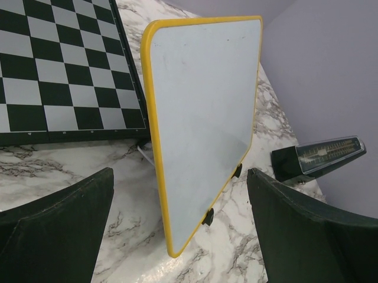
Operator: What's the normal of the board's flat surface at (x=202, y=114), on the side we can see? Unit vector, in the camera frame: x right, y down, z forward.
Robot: [0.87, 0.20, -0.45]
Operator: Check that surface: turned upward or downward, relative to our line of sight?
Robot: Down
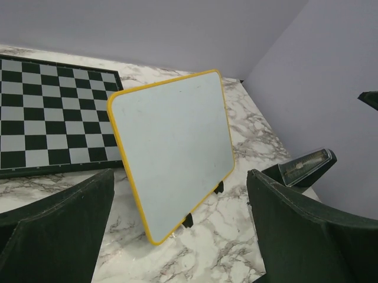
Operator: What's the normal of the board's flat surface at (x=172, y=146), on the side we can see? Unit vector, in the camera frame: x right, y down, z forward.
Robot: [0.80, 0.00, -0.60]
